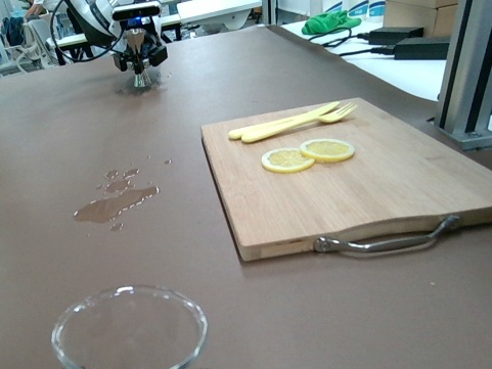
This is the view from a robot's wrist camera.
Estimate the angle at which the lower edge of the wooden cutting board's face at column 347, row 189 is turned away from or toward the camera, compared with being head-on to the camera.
62 degrees toward
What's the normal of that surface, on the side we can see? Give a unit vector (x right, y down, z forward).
x=-0.07, y=-0.89, z=-0.46
